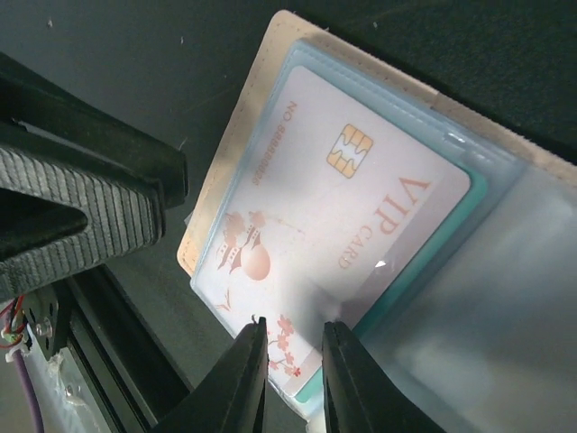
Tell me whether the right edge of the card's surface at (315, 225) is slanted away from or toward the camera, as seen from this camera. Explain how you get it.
Normal (right, down, forward): (-0.62, 0.09, -0.78)
Result: Toward.
